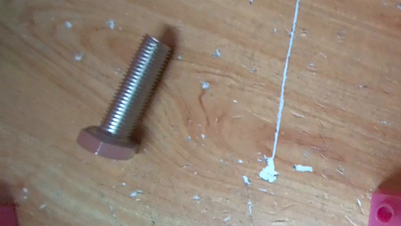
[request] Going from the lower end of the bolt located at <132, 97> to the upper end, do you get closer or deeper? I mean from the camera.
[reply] closer
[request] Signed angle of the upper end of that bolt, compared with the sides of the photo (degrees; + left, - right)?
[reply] -26
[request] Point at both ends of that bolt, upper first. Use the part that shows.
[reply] <160, 40> and <103, 156>
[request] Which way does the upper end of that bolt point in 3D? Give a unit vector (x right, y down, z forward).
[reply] (0.43, -0.89, -0.13)
